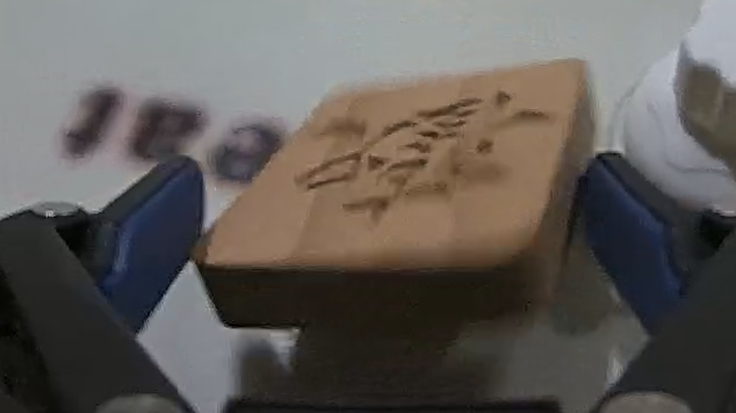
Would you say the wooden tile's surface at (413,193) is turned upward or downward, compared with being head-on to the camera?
up
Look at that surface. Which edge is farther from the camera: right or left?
left
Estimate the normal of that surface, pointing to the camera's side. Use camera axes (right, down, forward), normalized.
(-0.22, -0.73, -0.65)
